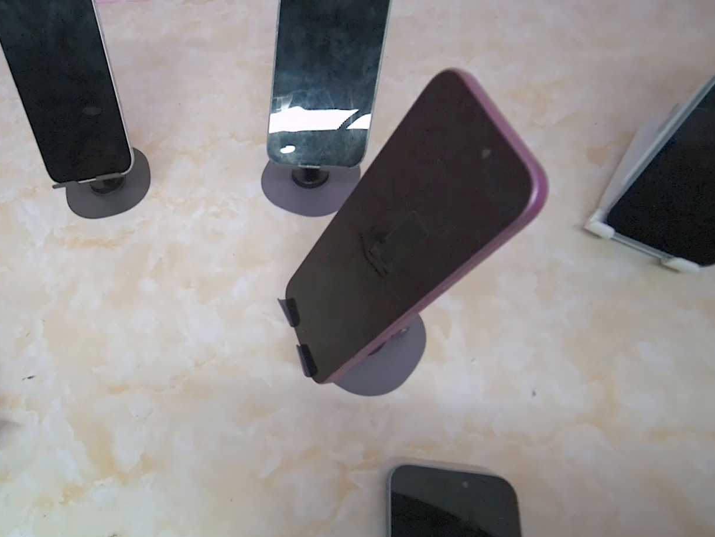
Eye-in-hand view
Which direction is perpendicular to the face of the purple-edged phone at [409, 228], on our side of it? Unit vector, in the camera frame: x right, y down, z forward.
[-0.75, -0.05, -0.66]
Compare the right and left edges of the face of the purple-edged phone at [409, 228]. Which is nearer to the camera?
The right edge
